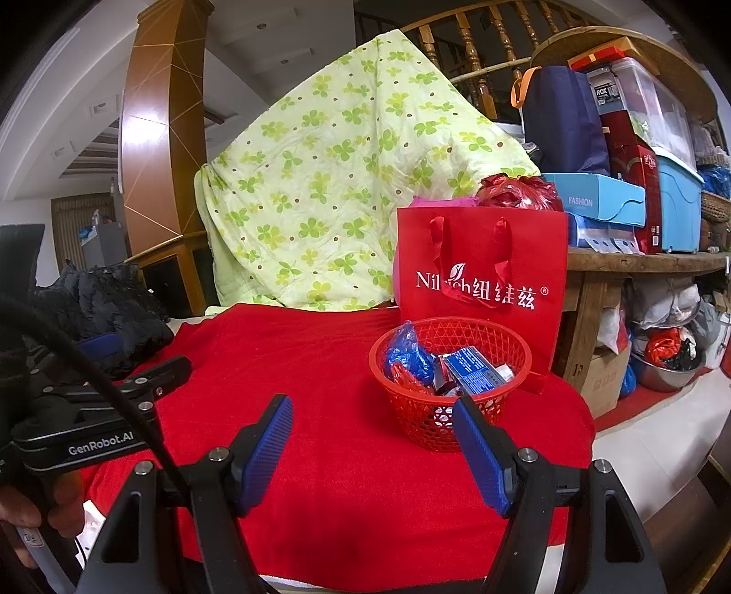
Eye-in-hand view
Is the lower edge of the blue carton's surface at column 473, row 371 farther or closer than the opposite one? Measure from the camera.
Closer.
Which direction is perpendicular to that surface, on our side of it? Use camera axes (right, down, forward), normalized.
(-0.12, -0.85, -0.51)
